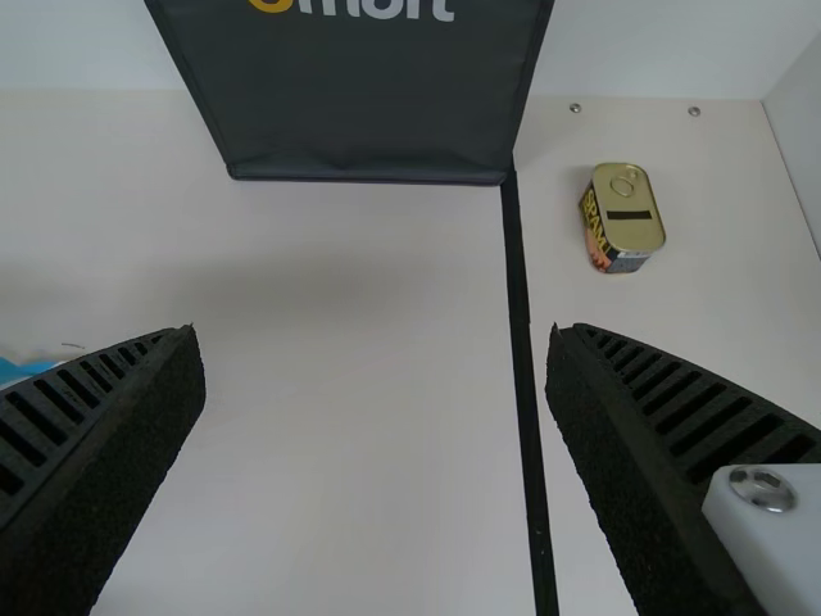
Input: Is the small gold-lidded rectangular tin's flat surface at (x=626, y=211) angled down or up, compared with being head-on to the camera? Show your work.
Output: Normal (right, down, forward): [0.00, -0.42, -0.91]
Result: up
